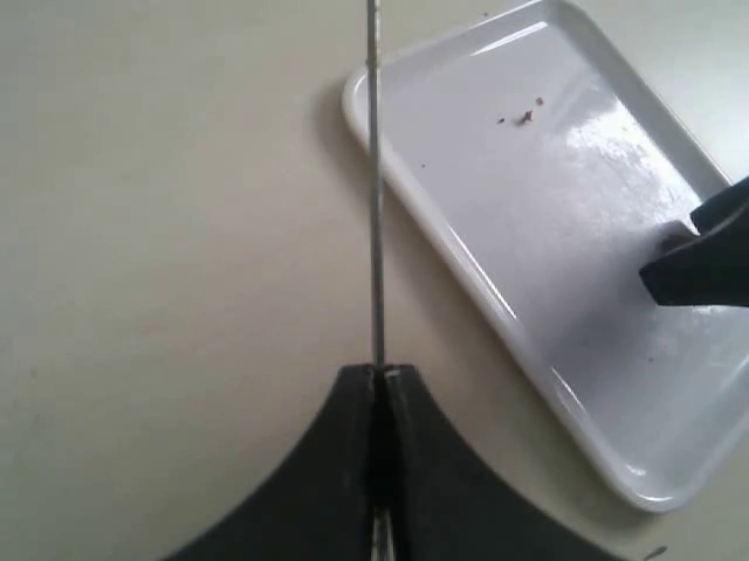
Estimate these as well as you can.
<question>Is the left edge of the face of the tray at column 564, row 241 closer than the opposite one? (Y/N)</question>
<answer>Y</answer>
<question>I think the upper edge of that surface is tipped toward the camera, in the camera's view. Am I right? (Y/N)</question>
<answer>N</answer>
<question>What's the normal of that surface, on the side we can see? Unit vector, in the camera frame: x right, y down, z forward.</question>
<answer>[0.29, -0.32, -0.90]</answer>
